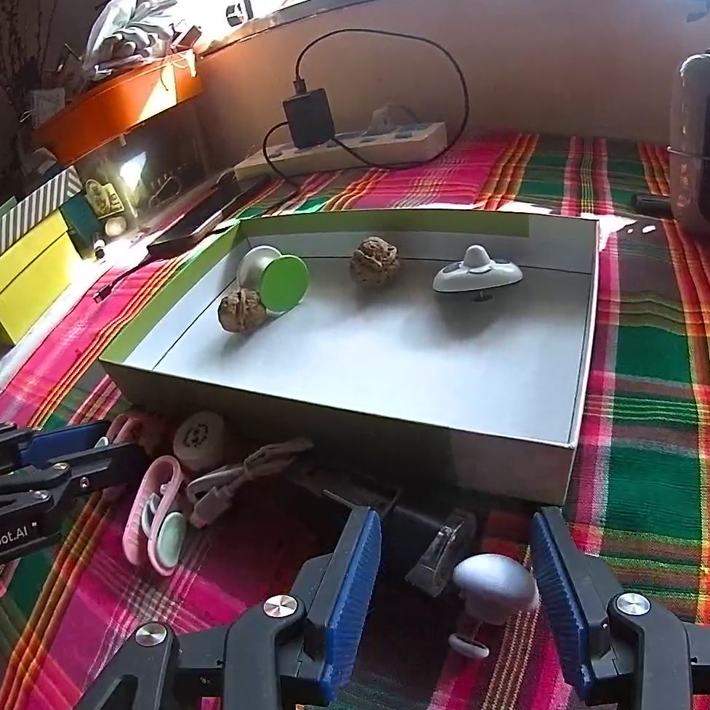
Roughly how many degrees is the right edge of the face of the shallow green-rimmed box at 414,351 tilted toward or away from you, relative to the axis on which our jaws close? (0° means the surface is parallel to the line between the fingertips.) Toward me by 7 deg.
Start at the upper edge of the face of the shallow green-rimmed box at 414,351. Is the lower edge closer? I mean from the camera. Yes.
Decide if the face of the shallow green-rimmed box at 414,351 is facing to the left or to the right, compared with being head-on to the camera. To the left.
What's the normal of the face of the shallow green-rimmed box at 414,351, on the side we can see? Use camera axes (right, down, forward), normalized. [-0.27, -0.72, -0.65]
